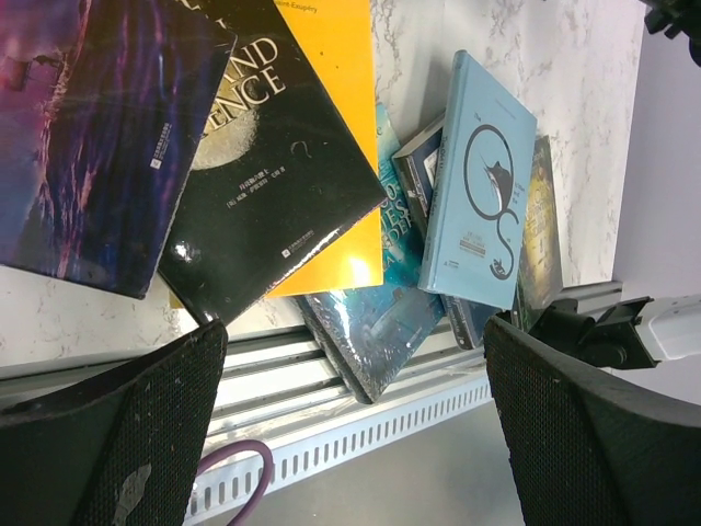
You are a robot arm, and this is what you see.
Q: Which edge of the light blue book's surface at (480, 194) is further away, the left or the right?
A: Right.
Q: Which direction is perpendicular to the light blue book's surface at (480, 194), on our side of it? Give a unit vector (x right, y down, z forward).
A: (0.66, 0.05, -0.75)
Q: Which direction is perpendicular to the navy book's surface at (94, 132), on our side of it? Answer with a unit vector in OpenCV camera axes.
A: (0.45, 0.07, -0.89)
